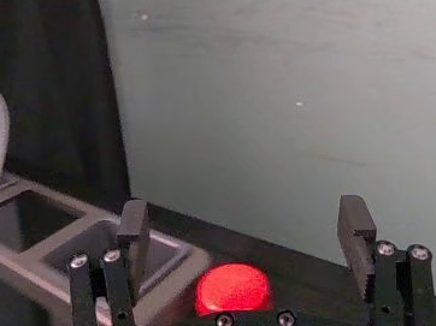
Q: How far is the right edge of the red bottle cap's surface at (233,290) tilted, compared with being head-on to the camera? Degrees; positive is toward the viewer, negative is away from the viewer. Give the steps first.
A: Normal (right, down, forward): [-0.08, -0.80, -0.59]
Result: 5
